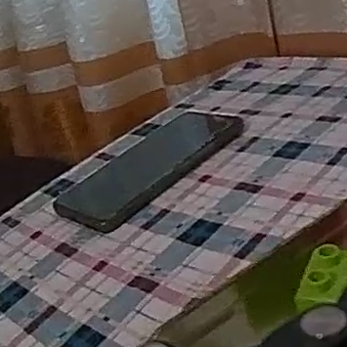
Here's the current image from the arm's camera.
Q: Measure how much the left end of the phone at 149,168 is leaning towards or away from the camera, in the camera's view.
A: Towards by 28°
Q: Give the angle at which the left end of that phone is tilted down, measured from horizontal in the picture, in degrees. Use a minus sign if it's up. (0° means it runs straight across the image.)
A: 34
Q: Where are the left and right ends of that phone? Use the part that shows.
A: 63,227 and 237,110
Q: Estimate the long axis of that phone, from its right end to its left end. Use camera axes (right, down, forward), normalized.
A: (-0.73, 0.48, -0.49)
